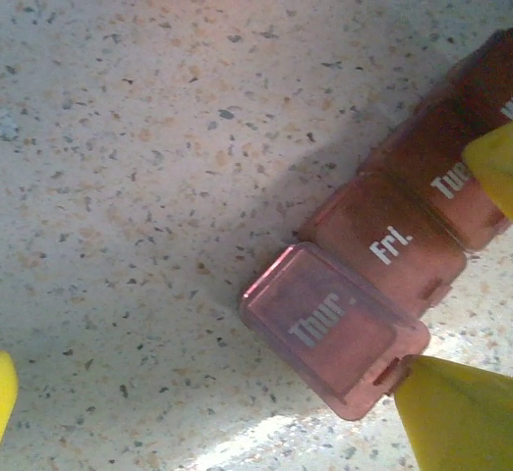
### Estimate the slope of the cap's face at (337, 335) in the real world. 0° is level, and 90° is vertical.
9 degrees

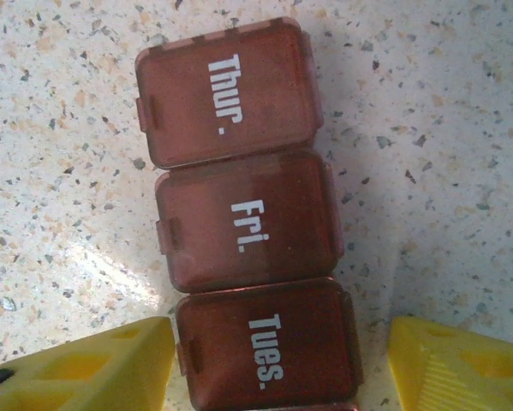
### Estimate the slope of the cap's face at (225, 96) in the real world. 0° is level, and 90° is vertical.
2 degrees

